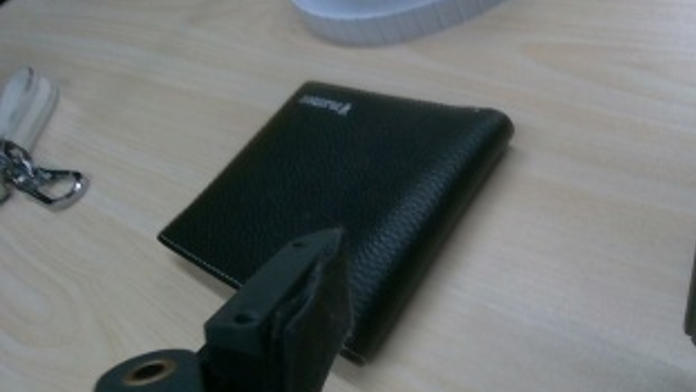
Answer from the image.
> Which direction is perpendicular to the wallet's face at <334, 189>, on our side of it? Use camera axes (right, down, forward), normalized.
[-0.46, -0.57, -0.68]
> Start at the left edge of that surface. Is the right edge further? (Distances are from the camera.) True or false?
False
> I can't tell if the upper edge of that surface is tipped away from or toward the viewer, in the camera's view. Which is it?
Away
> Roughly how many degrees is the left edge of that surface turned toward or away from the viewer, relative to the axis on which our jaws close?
17° away
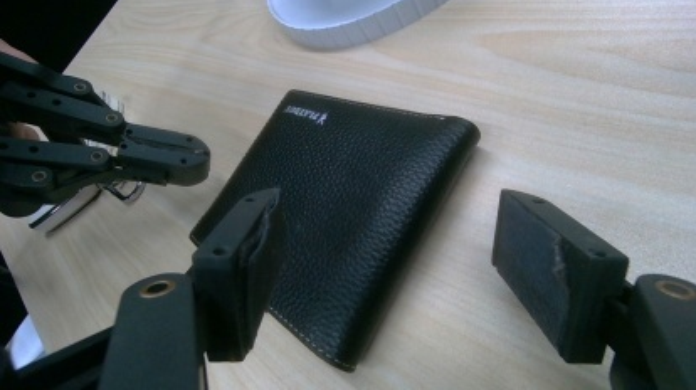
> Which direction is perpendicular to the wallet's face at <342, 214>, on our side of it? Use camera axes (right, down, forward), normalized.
[-0.48, -0.40, -0.78]
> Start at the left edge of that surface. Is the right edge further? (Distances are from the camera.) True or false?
False
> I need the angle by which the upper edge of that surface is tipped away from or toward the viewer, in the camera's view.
24° away
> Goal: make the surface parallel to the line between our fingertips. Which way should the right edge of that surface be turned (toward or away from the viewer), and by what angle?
Turn it 28° away from the viewer
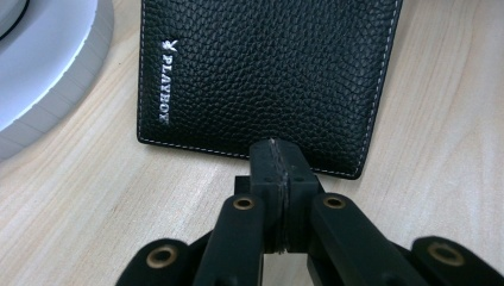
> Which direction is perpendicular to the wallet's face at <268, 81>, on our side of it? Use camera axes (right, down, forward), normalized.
[-0.08, 0.15, -0.98]
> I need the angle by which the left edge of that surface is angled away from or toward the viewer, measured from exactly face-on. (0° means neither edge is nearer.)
1° away
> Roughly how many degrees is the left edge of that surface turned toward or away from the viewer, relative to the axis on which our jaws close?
5° away
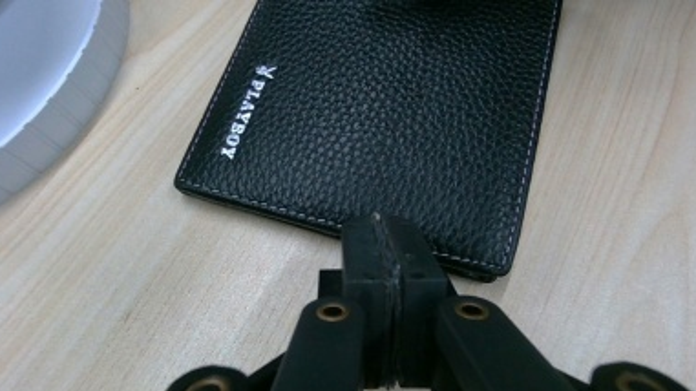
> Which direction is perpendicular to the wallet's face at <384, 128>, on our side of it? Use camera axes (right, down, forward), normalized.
[0.00, -0.37, -0.93]
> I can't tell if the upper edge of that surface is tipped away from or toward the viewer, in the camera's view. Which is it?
Away
